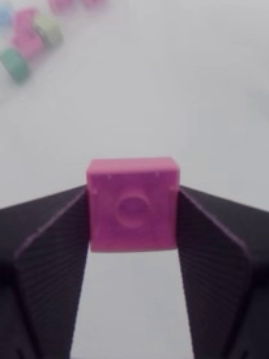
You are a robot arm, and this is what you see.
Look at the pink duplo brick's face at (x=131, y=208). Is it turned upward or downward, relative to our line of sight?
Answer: down
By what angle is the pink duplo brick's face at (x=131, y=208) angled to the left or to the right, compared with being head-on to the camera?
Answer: 0 degrees
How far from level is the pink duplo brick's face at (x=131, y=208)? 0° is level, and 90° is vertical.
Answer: 31 degrees
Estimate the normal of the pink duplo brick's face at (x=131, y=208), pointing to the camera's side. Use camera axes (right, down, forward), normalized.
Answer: x=0.01, y=0.29, z=-0.96
